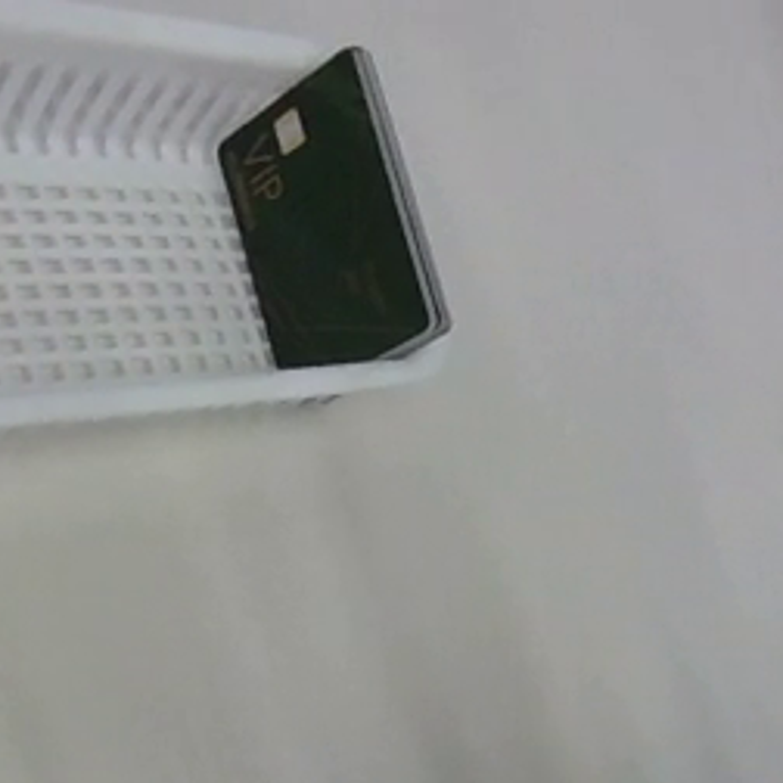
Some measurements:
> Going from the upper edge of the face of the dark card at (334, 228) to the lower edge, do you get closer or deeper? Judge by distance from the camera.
closer
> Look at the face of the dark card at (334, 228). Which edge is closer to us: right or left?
right
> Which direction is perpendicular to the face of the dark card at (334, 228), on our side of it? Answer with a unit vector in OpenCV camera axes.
[-0.52, -0.10, -0.85]
